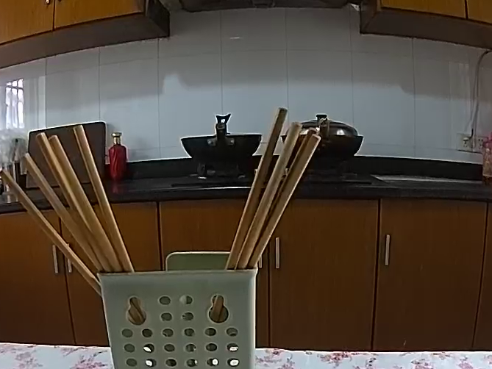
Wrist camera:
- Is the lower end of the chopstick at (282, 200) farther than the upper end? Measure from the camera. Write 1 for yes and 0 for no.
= 1
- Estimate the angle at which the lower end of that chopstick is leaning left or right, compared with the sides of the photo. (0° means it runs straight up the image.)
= Left by 26°
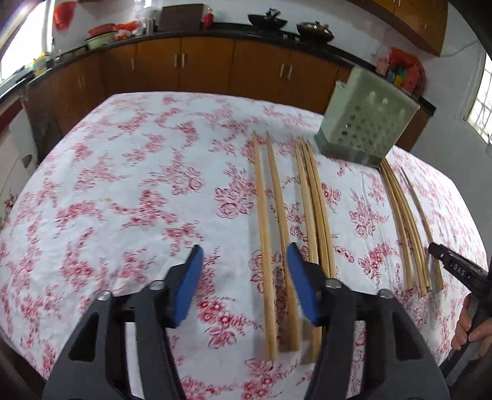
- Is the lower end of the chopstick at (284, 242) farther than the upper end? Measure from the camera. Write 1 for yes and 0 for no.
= 0
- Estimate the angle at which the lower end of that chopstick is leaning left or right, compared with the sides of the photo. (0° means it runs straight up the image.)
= Right by 7°
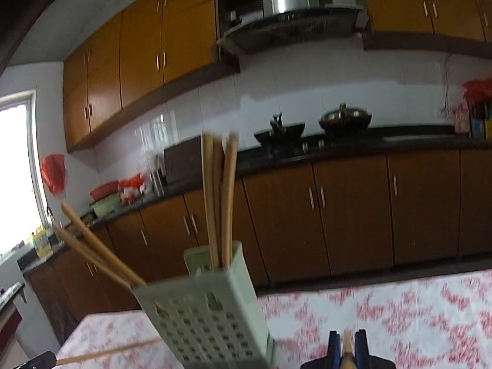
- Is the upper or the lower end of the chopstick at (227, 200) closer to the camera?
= Upper
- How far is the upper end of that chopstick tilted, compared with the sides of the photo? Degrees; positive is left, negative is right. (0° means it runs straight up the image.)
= -3
